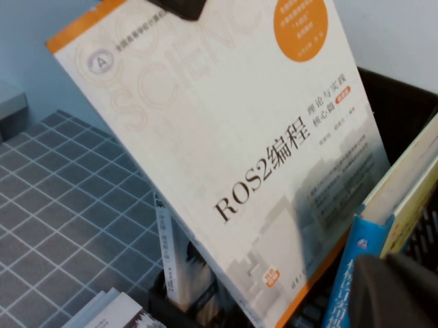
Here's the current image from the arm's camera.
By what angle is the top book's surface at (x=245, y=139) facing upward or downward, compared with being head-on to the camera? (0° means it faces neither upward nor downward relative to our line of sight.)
down by 2°
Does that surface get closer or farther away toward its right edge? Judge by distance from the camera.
farther away
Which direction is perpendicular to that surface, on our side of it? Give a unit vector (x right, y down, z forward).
[0.64, 0.07, -0.77]
